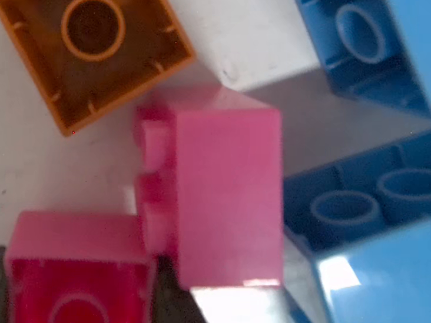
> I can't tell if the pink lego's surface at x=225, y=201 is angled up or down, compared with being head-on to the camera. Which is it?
down
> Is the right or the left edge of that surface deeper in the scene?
right
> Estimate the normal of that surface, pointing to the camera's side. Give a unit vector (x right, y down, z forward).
(0.27, 0.26, -0.93)
